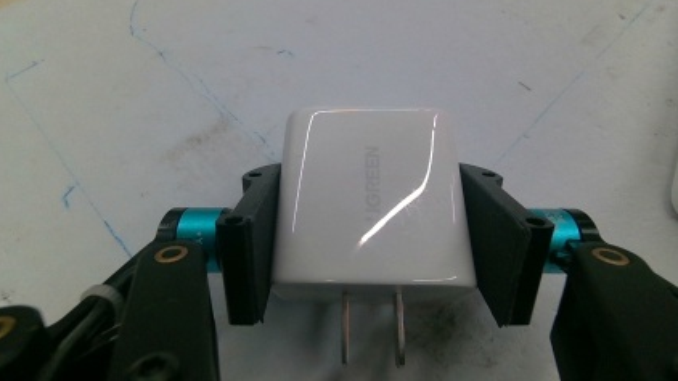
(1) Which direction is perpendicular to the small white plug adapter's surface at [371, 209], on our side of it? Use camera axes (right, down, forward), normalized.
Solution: [-0.02, -0.40, -0.92]
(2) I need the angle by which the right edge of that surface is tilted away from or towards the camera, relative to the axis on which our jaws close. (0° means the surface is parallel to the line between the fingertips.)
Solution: 1° towards
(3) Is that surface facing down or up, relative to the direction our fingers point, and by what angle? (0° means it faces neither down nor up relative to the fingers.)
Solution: 42° up
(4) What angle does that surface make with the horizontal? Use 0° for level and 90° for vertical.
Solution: 3°
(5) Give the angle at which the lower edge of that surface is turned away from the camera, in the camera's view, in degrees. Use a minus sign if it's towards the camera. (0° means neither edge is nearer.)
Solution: -20
